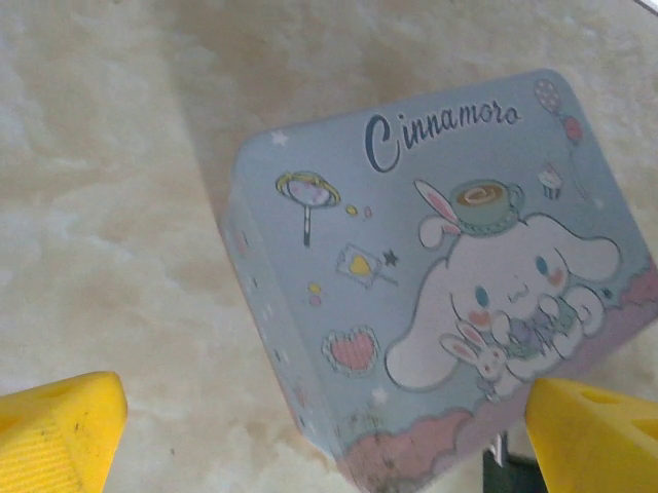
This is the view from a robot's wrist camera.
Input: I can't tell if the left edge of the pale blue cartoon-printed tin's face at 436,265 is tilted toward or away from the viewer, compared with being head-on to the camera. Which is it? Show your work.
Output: Normal (right, down, forward): [0.34, -0.22, -0.91]
Result: toward
